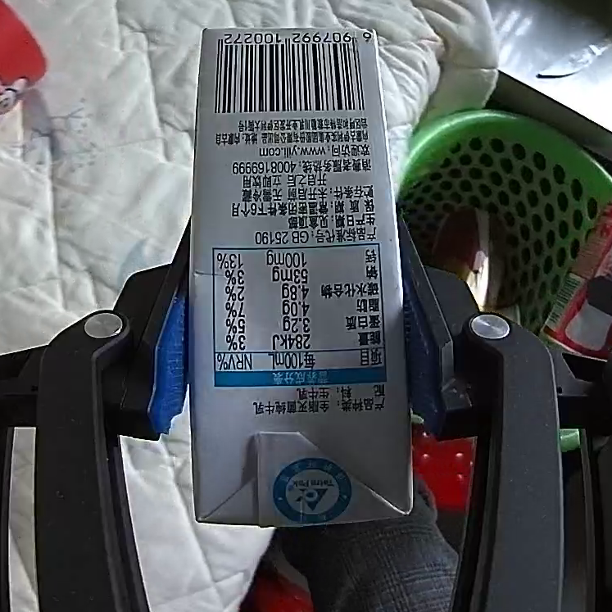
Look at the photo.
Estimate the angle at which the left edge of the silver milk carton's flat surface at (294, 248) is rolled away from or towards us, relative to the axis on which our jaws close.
0 degrees

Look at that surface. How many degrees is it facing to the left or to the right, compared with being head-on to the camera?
0 degrees

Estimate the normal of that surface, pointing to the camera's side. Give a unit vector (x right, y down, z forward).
[0.02, -0.03, -1.00]

